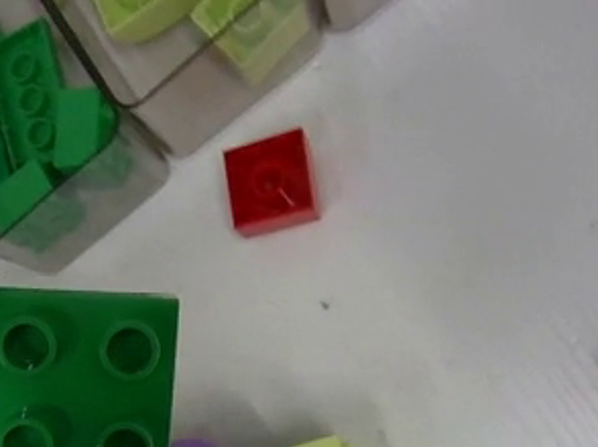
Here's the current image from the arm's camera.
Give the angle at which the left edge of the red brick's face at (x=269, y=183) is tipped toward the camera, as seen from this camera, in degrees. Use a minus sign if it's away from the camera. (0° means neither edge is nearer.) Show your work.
Normal (right, down, forward): [-0.14, -0.22, -0.96]
Result: -11
